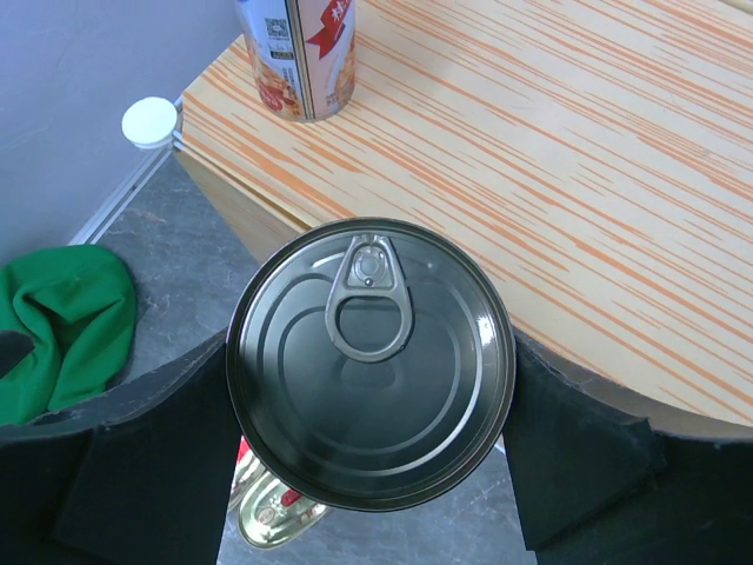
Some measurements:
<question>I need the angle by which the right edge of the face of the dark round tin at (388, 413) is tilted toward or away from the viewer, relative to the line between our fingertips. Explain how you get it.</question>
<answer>Normal (right, down, forward): [-0.07, -0.16, -0.98]
Line between the fingertips: [1.00, 0.00, 0.01]
Result: toward by 4 deg</answer>
